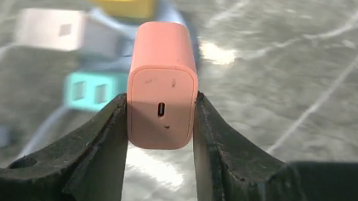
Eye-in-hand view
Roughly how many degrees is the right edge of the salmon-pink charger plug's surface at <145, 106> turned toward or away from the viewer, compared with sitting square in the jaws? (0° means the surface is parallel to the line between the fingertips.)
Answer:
Away from the viewer by 1 degree.
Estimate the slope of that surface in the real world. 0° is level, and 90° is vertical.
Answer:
40 degrees.
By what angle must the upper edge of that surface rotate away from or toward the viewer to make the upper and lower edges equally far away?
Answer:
Turn it away from the viewer by 37 degrees.
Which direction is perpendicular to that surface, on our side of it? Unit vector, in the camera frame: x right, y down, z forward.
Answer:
x=0.02, y=0.58, z=-0.81
